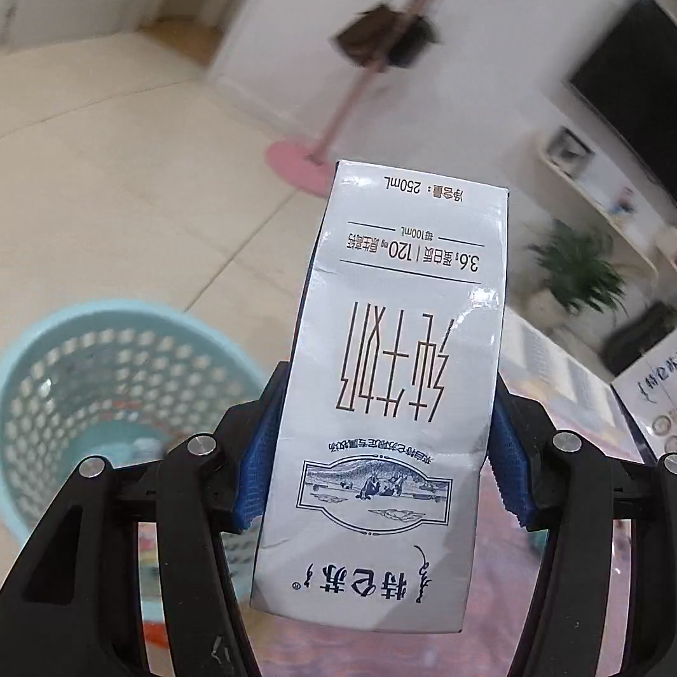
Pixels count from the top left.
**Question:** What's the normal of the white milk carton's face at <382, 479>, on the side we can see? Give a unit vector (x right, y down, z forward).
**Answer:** [-0.06, -0.26, -0.96]

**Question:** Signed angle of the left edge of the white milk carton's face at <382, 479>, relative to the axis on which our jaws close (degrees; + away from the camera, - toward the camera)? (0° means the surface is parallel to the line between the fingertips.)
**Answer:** -2

